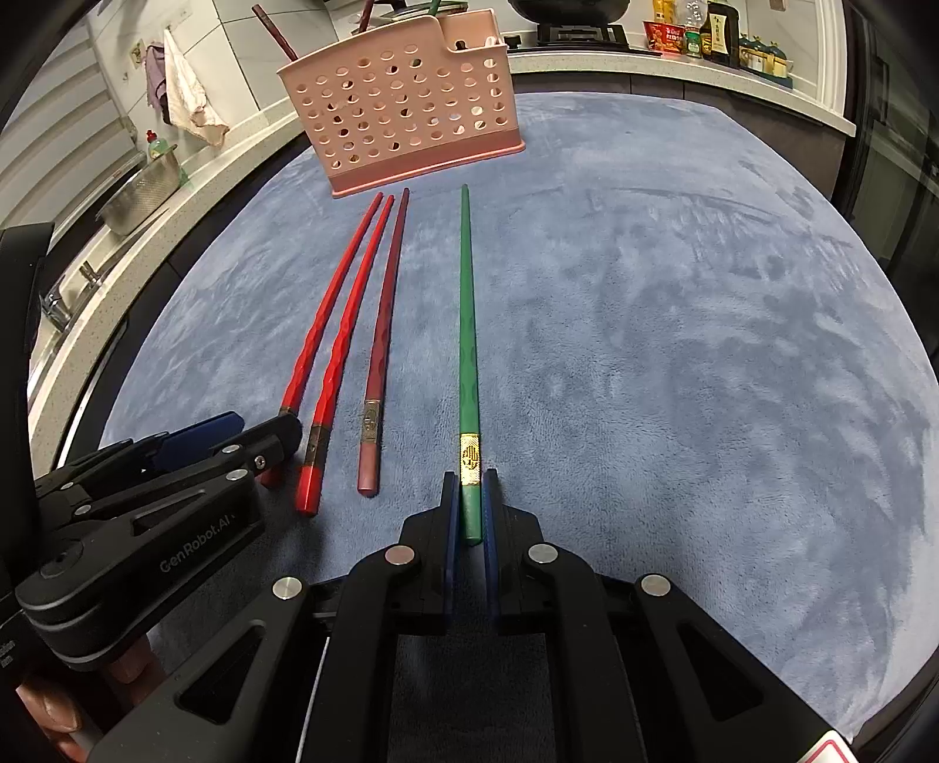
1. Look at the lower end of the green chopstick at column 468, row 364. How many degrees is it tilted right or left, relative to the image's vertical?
1° right.
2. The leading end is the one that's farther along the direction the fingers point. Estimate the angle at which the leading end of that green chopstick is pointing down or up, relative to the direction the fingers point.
42° up.
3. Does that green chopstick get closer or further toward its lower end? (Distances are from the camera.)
Closer.
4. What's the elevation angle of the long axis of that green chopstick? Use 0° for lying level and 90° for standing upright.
1°.
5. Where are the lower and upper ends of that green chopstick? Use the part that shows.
column 471, row 544 and column 465, row 184
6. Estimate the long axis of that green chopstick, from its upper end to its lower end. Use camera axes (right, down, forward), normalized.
[0.02, 0.82, -0.57]
